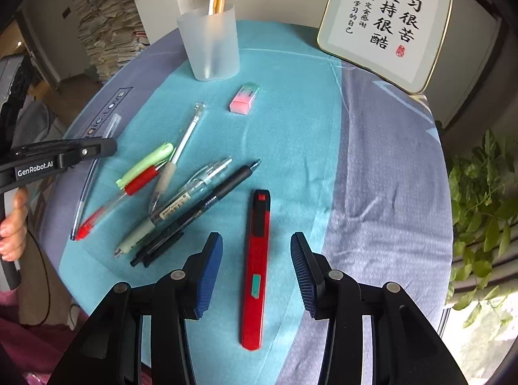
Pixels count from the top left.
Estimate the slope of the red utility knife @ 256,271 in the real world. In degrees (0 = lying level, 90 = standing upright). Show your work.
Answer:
Ends: upper 261,189; lower 250,351
Axis, lower to upper (right, down, forward): (0.06, -0.93, 0.35)
Up: (-0.04, -0.41, -0.91)
Result: 3°
